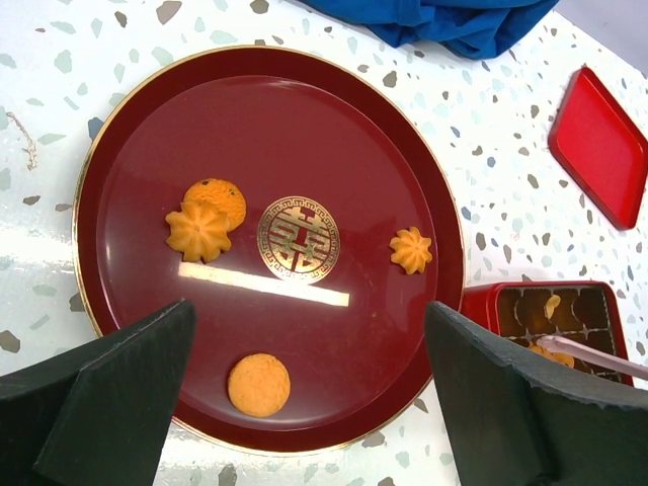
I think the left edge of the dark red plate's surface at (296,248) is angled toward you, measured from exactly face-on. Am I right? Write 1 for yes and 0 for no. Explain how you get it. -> Normal (right, down, forward): x=0.44, y=-0.20, z=-0.87
Result: 1
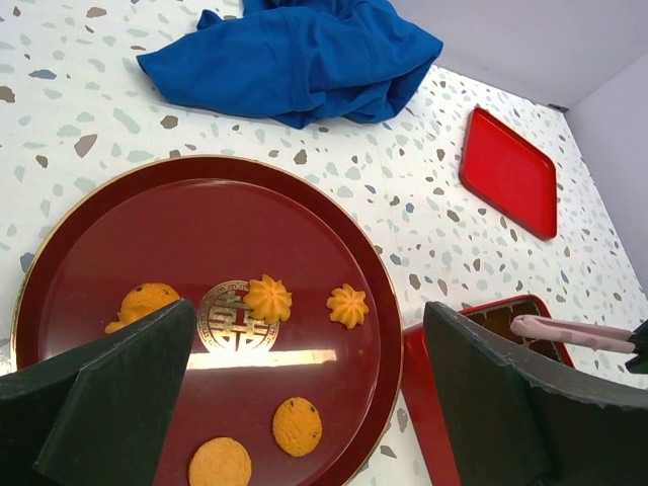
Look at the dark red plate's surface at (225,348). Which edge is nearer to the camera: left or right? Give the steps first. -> Normal (right, down, forward): x=0.43, y=-0.42, z=-0.80
Result: left
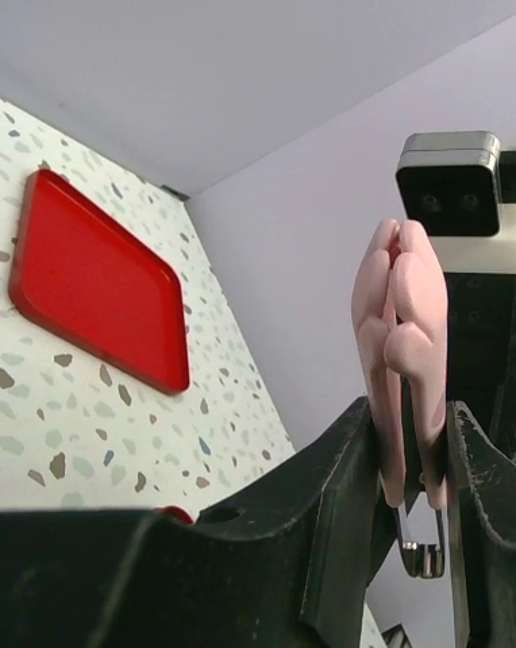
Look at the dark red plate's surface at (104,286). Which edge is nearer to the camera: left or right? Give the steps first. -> Normal (right, down, forward): x=0.82, y=-0.46, z=-0.33
Result: left
